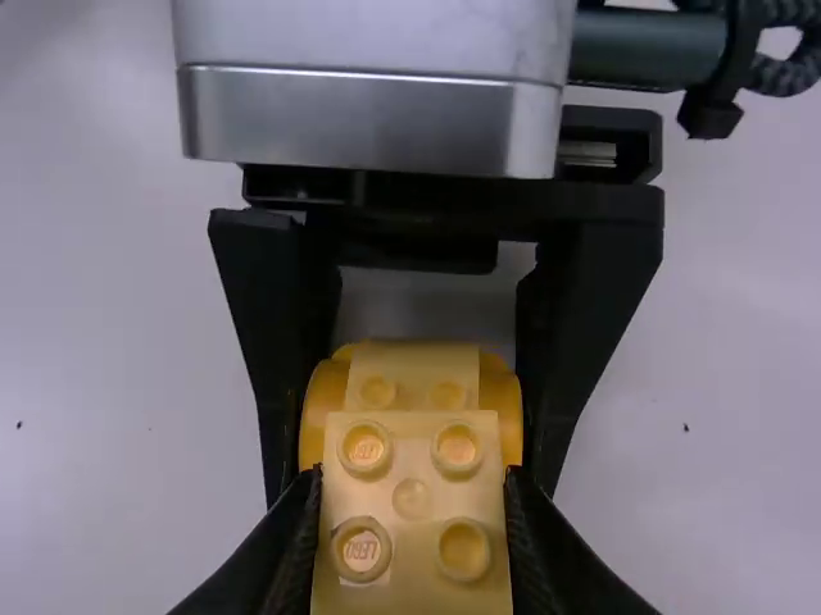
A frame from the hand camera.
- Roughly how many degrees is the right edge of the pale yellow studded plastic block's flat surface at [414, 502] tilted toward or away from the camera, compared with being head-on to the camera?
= toward the camera by 1°
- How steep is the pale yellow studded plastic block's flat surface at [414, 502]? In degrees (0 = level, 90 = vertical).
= 3°
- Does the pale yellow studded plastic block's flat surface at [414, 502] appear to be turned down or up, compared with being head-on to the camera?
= up
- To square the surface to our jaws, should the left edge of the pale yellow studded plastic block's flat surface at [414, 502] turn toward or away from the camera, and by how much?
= turn it toward the camera by 1°
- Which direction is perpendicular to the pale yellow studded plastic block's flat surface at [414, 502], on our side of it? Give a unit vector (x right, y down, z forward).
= (-0.03, -0.55, -0.84)
